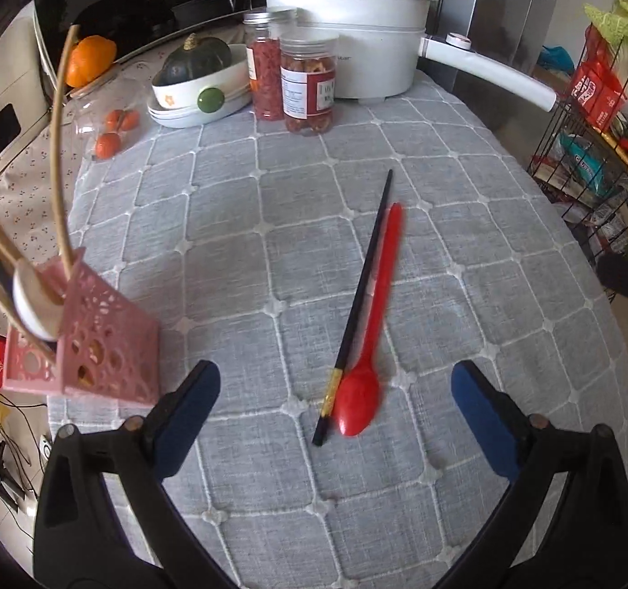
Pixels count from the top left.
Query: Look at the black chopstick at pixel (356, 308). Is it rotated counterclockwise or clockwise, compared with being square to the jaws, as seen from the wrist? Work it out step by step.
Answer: Ends: upper (391, 169); lower (315, 445)
Axis, lower to upper (right, down, forward): [0.31, -0.87, 0.39]
Fingers: [0.06, -0.30, 0.95]
Result: CW.
